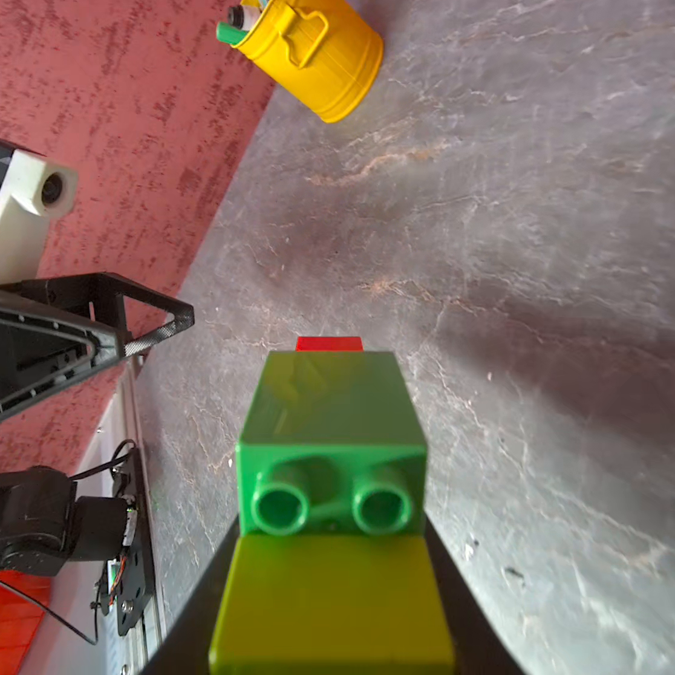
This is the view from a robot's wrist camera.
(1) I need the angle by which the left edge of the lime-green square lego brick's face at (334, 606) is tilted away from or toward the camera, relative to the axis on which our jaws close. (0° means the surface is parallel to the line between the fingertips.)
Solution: 0°
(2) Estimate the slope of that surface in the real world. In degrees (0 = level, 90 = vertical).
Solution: 62°
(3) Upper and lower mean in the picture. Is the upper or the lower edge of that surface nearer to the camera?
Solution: Lower
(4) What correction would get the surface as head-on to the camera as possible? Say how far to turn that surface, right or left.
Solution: Turn it 2° left
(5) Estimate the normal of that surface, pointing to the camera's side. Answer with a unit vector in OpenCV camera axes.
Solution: (0.02, -0.93, -0.38)
